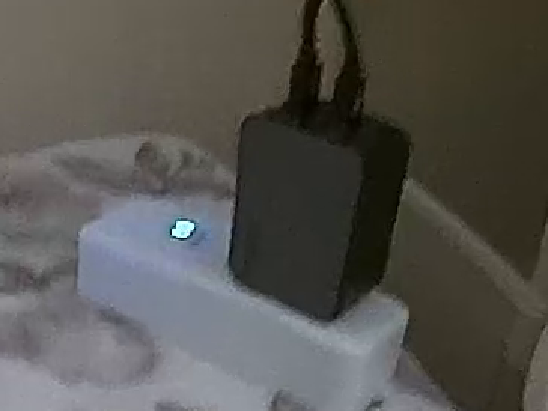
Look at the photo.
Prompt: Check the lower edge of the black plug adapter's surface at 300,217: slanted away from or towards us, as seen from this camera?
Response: Away

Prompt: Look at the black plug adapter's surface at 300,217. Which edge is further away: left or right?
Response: Left

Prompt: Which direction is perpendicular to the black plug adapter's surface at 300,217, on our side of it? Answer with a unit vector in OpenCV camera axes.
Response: x=-0.44, y=0.31, z=-0.84

